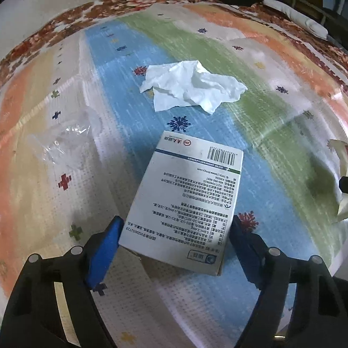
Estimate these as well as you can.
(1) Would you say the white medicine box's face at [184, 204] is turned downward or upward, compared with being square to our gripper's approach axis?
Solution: up
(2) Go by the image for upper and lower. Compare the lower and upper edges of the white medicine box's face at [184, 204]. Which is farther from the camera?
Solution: upper
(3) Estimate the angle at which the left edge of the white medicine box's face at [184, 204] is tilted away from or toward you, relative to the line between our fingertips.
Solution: away by 3 degrees
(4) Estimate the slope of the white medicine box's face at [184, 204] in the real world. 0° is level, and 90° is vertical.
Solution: 6 degrees
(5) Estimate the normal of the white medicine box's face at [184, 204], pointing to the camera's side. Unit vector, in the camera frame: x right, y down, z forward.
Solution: (-0.05, -0.44, -0.90)
